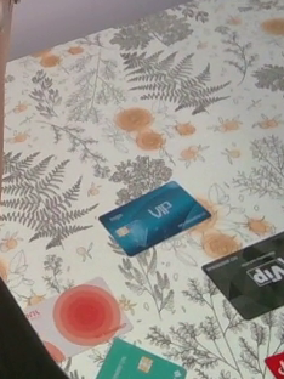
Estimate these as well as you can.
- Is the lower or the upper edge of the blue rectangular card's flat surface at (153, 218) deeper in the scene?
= Upper.
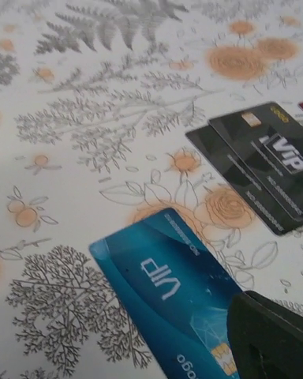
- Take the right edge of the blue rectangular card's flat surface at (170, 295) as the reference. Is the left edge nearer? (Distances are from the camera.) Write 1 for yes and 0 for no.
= 1
